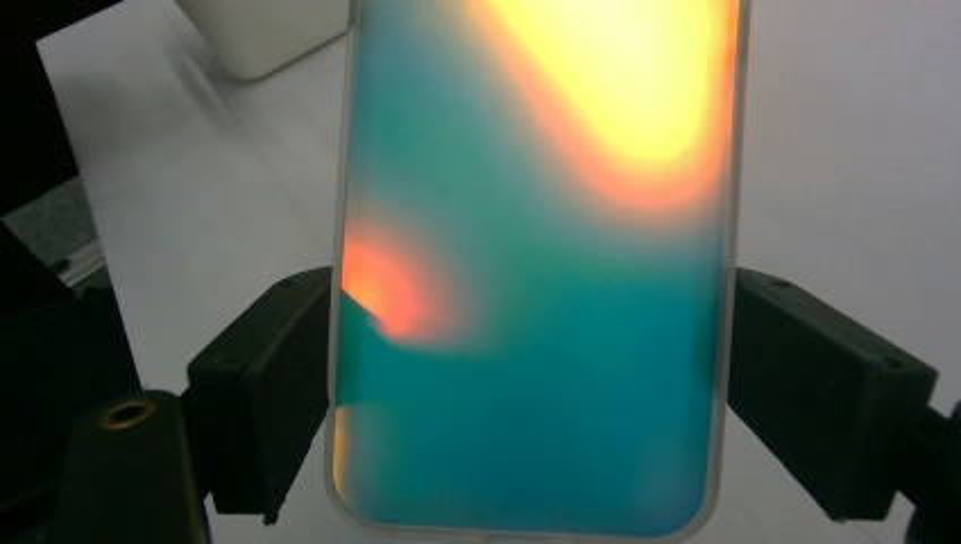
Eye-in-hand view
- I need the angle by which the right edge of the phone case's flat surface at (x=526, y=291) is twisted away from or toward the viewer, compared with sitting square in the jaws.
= Toward the viewer by 3 degrees
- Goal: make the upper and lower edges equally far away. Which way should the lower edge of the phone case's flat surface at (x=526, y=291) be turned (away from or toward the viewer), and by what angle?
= Turn it toward the viewer by 4 degrees
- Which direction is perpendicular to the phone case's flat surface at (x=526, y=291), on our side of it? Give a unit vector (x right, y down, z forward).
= [-0.04, 0.03, -1.00]
